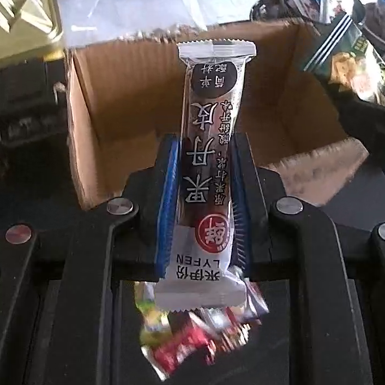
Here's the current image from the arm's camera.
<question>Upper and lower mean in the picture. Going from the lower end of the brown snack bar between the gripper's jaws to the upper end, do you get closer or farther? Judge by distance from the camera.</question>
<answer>Farther</answer>
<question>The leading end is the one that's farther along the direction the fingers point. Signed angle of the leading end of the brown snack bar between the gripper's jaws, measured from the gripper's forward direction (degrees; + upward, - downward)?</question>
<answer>45</answer>
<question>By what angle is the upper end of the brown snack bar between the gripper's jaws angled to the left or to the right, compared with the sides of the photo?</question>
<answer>4° right</answer>
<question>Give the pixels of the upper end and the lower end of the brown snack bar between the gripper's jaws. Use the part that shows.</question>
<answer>(216, 38) and (196, 313)</answer>
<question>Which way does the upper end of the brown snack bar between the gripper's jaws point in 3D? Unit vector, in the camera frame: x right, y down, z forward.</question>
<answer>x=0.08, y=-0.99, z=0.12</answer>
